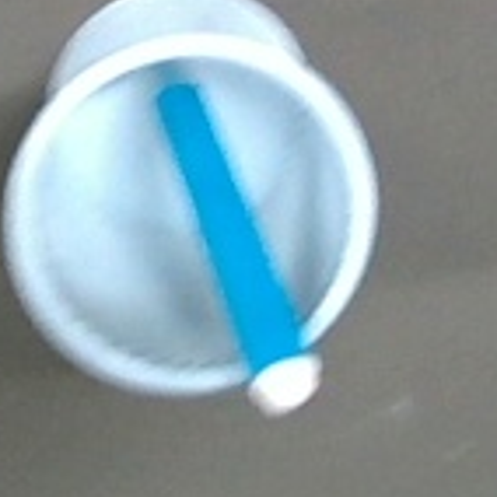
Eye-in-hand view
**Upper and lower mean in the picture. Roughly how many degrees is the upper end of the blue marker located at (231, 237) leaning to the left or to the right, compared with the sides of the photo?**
20° to the left

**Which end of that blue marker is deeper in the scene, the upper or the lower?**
the upper end

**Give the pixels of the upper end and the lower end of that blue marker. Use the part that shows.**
(171, 78) and (294, 408)

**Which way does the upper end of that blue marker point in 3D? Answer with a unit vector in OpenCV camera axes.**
(-0.31, -0.79, 0.54)

